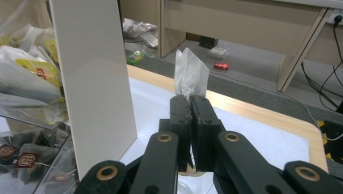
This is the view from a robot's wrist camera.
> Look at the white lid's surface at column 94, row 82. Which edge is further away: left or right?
Right.
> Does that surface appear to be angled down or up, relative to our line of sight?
Down.
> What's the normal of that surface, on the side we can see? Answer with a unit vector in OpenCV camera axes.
[0.90, 0.30, -0.32]
